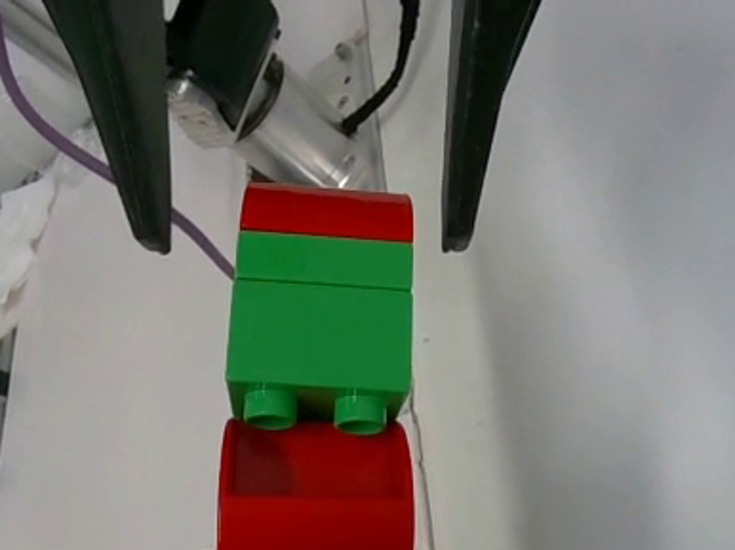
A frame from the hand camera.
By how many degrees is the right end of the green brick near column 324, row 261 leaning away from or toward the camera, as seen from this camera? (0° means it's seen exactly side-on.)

away by 2 degrees

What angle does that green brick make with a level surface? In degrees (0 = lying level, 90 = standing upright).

44 degrees

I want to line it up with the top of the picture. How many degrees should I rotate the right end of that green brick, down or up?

turn it up by 3 degrees

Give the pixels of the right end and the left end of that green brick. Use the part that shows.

column 412, row 265 and column 236, row 256

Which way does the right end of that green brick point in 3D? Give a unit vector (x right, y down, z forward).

x=0.99, y=0.06, z=0.09

